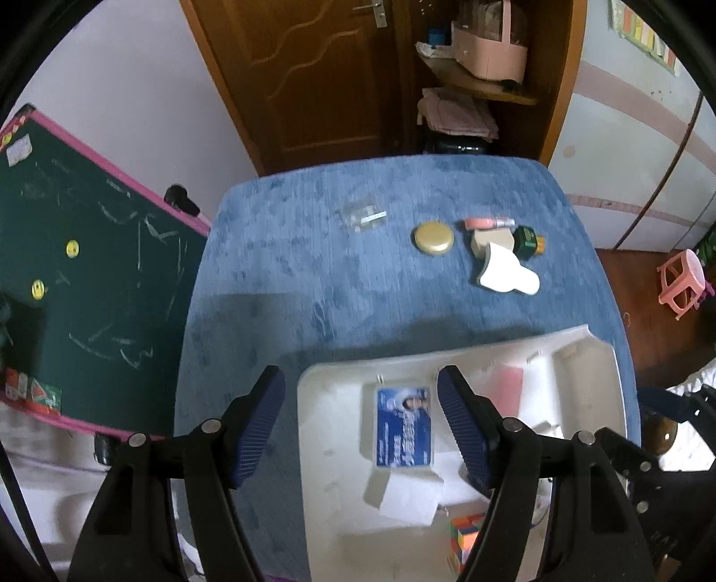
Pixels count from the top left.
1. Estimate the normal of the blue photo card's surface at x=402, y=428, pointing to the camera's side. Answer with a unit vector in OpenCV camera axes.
x=-0.15, y=-0.45, z=-0.88
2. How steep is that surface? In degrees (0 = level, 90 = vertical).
1 degree
